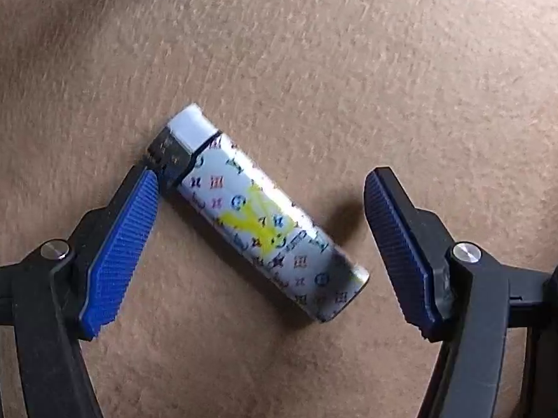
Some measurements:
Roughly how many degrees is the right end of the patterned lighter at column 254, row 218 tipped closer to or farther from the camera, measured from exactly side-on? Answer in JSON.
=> {"direction": "farther", "degrees": 3}
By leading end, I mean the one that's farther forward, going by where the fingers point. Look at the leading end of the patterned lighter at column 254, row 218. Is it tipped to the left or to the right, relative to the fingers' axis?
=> Left
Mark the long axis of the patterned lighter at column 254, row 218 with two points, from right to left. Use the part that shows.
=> column 348, row 304 and column 164, row 125
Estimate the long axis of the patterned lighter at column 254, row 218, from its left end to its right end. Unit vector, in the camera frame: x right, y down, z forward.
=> [0.71, 0.70, 0.07]
